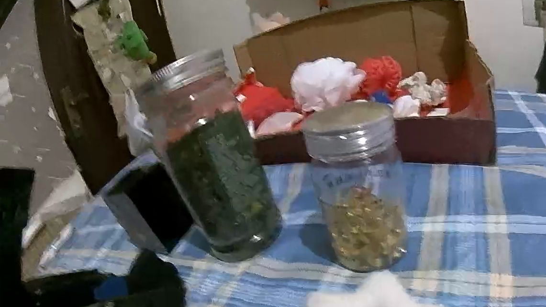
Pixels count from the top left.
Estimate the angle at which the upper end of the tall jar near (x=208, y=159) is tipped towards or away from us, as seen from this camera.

16 degrees towards

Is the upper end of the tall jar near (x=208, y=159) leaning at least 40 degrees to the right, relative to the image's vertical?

no

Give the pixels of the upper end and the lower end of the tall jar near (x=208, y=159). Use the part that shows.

(x=173, y=62) and (x=255, y=254)

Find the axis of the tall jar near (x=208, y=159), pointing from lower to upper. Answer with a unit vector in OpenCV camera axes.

(-0.33, -0.89, -0.31)

